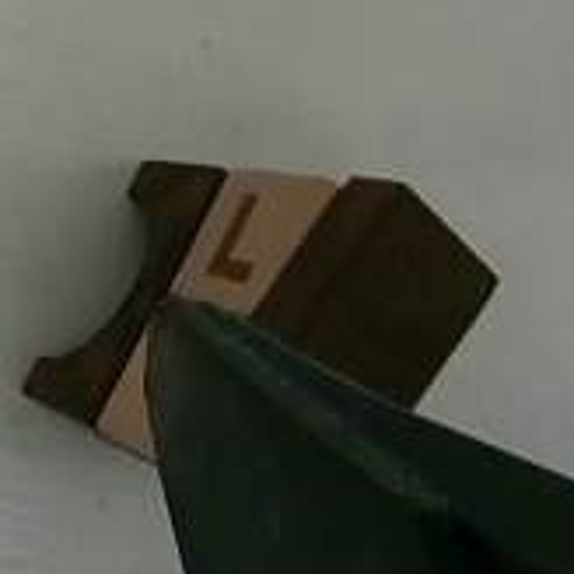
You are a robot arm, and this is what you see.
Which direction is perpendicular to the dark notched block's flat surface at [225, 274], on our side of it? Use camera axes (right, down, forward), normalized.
(-0.65, -0.45, -0.61)
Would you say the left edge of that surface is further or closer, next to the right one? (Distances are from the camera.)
further
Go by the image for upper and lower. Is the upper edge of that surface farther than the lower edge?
yes
